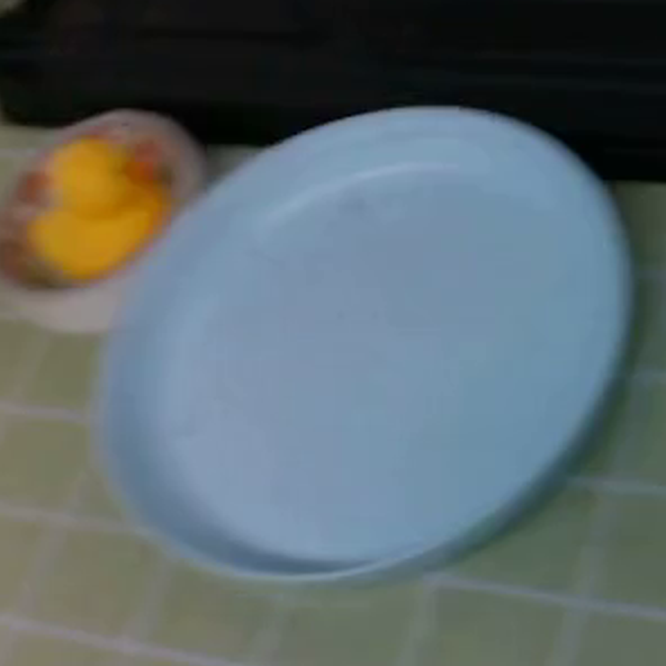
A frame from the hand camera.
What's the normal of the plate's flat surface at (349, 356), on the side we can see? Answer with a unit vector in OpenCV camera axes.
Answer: (-0.43, -0.55, -0.71)
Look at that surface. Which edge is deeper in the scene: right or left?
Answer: The left edge.
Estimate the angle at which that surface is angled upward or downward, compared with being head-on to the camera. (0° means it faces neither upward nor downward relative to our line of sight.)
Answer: Upward by 37 deg.
